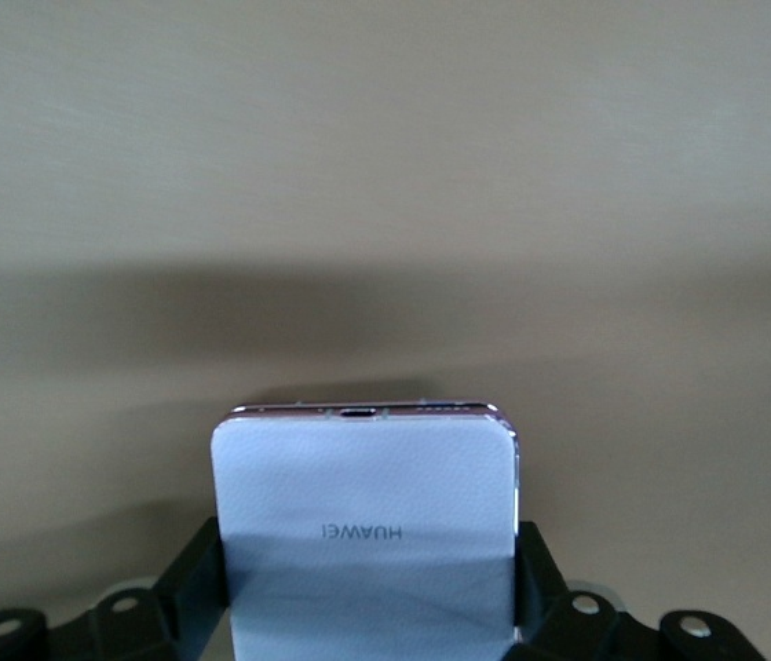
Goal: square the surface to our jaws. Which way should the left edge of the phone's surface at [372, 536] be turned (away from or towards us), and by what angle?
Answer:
turn it towards us by 2 degrees
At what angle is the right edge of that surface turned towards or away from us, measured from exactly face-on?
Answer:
towards us by 6 degrees
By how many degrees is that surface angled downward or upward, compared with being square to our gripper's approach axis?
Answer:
downward by 3 degrees
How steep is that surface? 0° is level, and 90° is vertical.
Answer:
22 degrees
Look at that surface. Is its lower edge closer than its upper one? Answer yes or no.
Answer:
no
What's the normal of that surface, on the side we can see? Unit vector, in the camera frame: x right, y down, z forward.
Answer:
x=-0.07, y=0.12, z=-0.99
